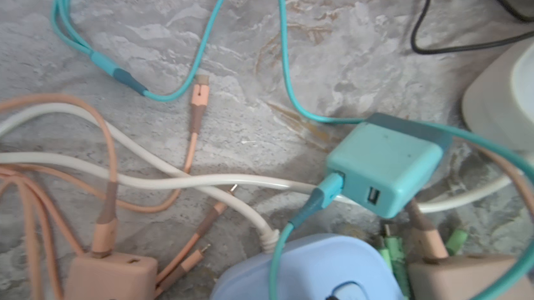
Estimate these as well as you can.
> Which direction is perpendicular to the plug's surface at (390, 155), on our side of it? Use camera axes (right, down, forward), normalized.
x=-0.11, y=-0.66, z=-0.74
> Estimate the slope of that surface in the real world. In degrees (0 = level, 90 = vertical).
29°
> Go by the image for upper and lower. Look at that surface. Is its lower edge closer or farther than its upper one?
Closer
